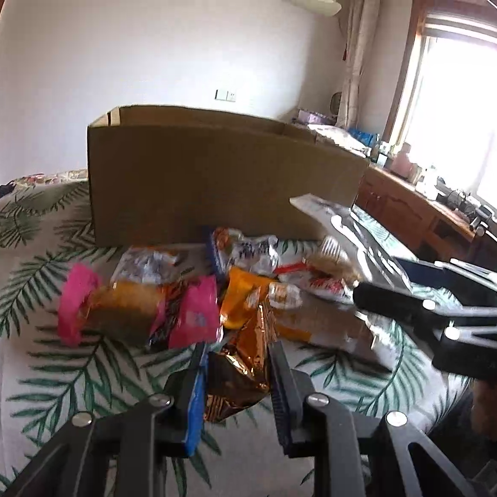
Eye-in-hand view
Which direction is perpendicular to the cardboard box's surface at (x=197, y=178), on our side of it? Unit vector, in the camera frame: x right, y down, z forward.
(0.34, 0.60, -0.72)
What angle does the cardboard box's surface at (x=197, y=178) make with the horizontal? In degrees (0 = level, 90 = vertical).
87°
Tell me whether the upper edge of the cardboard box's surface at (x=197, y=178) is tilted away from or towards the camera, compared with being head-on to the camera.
Towards the camera
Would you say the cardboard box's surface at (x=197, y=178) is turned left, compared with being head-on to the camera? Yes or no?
No
